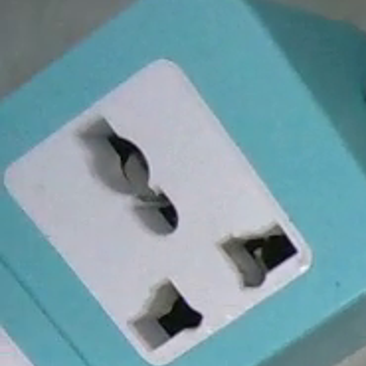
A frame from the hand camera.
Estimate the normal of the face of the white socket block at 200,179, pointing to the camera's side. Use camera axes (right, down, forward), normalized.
x=-0.63, y=0.02, z=-0.78
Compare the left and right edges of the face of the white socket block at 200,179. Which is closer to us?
Right.
